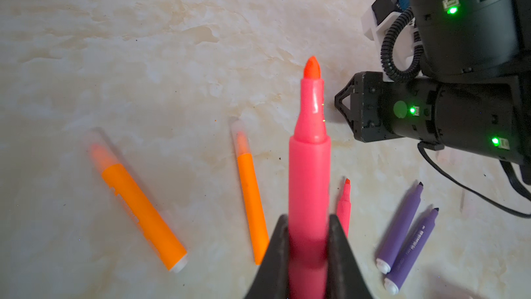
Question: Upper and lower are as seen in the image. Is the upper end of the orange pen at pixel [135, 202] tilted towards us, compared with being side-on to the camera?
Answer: no

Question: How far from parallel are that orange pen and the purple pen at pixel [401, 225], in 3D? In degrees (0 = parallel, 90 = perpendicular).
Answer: 89°

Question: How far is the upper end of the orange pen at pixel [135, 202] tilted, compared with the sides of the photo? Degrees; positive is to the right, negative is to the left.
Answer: -36

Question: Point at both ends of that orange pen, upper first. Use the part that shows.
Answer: [85, 133] and [182, 268]

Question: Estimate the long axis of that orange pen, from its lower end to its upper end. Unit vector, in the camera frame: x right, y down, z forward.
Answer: x=-0.68, y=-0.72, z=0.14

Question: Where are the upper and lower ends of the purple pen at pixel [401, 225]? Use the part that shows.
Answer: [420, 182] and [380, 271]

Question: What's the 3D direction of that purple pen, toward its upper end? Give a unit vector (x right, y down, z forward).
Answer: x=0.73, y=-0.59, z=0.36

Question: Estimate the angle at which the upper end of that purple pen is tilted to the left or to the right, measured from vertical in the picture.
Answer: right by 24°

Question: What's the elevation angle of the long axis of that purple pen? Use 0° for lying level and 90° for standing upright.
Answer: 0°

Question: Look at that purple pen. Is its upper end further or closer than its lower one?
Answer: further

